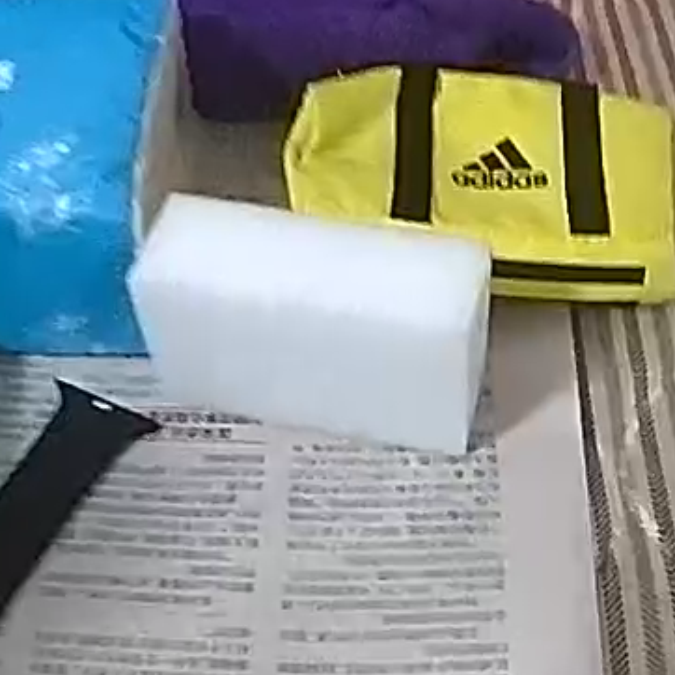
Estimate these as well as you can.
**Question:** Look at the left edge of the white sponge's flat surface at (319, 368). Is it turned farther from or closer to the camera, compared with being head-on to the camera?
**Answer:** Farther from the camera

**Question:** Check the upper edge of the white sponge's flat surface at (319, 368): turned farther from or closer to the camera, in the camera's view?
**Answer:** Closer to the camera

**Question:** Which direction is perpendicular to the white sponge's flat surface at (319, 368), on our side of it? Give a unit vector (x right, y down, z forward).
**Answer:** [-0.24, 0.73, -0.64]

